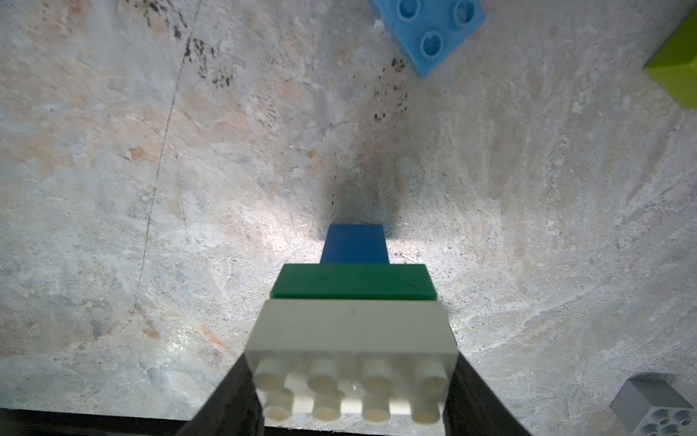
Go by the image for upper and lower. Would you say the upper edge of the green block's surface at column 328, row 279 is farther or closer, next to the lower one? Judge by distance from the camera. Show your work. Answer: Normal (right, down, forward): x=-0.02, y=-0.86, z=-0.50
Result: farther
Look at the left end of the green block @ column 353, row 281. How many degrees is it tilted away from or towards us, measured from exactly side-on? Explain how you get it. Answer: Ends: left column 271, row 280; right column 435, row 283
Axis, right to left (right, down, forward): x=-1.00, y=-0.02, z=0.03
Result: 0 deg
